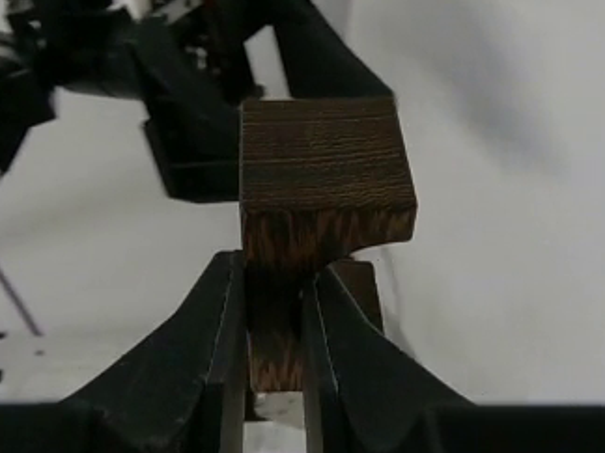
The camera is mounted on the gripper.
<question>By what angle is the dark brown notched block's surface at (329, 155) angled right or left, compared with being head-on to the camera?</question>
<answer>0 degrees.</answer>
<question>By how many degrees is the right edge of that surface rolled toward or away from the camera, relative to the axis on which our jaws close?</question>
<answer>Toward by 3 degrees.</answer>
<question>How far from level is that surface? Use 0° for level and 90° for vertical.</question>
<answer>77 degrees.</answer>
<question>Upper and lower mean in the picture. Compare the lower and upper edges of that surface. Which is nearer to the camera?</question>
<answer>Lower.</answer>
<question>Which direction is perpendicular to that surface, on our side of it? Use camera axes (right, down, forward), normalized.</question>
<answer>[-0.03, -0.66, -0.75]</answer>
